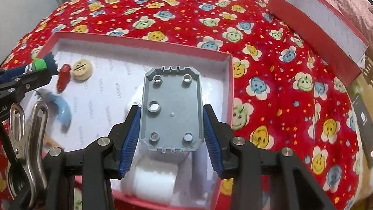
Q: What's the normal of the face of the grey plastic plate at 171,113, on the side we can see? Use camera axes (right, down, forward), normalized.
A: x=0.00, y=-0.39, z=-0.92
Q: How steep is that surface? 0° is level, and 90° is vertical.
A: 8 deg
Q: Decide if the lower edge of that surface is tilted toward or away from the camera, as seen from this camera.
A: Toward
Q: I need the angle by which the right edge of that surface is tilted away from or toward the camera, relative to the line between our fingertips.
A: 4 deg toward
